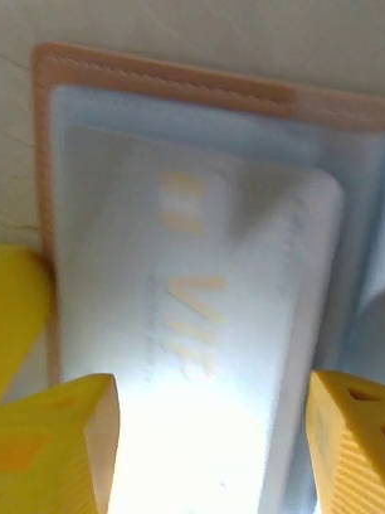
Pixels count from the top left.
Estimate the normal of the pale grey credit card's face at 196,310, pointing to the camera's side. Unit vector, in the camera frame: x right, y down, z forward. x=-0.44, y=0.42, z=-0.79
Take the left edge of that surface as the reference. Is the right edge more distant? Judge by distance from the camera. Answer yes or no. No
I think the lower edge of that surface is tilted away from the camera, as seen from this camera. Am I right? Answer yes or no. Yes
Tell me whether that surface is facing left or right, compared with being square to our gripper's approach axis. Left
